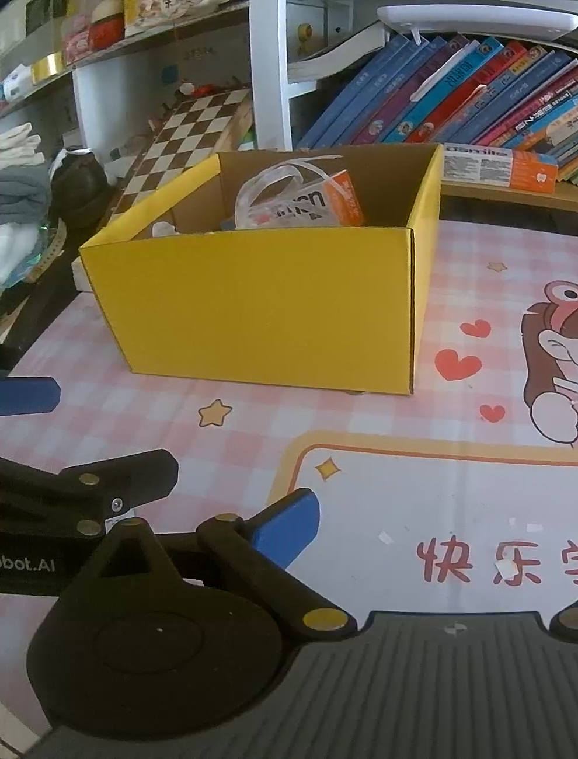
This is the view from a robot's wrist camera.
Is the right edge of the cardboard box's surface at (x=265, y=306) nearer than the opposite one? yes
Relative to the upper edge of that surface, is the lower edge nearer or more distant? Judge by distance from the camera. more distant
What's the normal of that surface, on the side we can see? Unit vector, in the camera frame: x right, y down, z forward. (-0.30, 0.69, -0.66)
